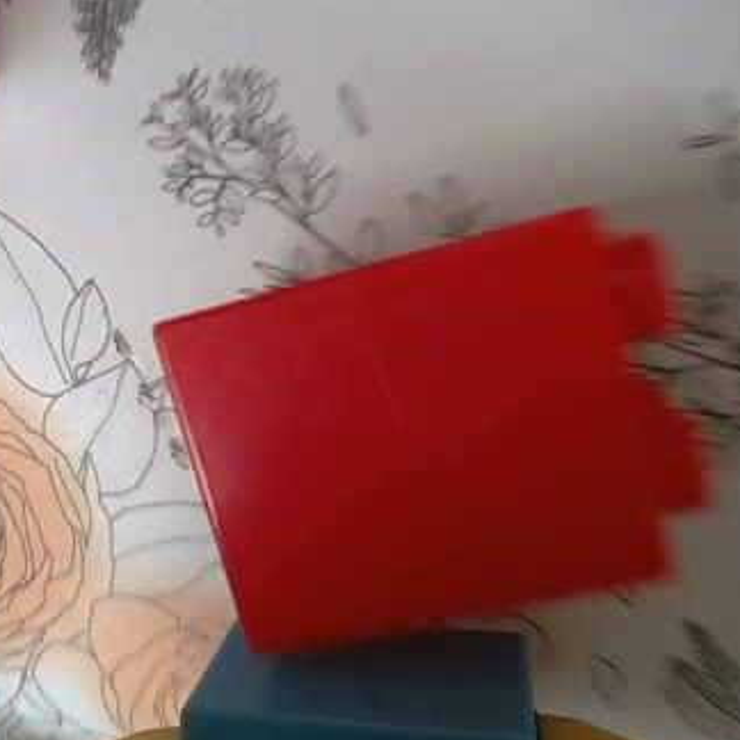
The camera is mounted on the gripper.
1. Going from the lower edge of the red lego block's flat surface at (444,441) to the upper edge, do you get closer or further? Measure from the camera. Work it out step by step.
Normal (right, down, forward): x=-0.15, y=0.13, z=-0.98
Result: Closer.
